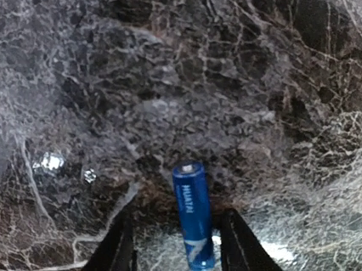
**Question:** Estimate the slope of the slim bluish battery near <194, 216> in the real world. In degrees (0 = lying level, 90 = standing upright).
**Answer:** 1 degree

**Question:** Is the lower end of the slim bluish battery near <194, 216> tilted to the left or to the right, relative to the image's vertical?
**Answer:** to the right

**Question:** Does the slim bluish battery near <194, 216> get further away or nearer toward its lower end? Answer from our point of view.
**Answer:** further away

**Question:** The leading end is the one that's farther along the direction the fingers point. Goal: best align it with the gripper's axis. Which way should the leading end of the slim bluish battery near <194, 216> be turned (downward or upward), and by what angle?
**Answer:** turn it downward by 72 degrees

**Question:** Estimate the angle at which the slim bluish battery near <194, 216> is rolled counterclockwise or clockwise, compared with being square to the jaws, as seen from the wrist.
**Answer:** counterclockwise by 8 degrees

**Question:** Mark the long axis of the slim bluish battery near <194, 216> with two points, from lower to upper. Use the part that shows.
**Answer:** <203, 270> and <186, 162>

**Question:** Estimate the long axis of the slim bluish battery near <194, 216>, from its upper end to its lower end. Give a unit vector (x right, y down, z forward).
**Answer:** x=0.14, y=0.93, z=0.33

